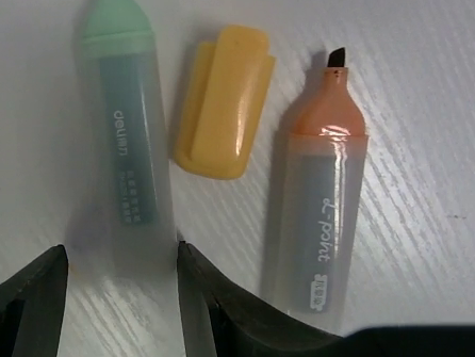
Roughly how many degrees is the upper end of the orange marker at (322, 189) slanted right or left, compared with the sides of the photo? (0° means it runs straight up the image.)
7° right
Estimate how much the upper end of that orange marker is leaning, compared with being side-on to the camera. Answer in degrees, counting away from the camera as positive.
-14
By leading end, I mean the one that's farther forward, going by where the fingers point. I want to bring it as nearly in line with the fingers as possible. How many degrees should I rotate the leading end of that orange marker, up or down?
turn it 55° down
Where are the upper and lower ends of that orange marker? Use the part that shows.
(340, 48) and (304, 325)
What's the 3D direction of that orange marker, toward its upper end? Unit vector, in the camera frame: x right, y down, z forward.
x=0.07, y=-0.98, z=-0.21
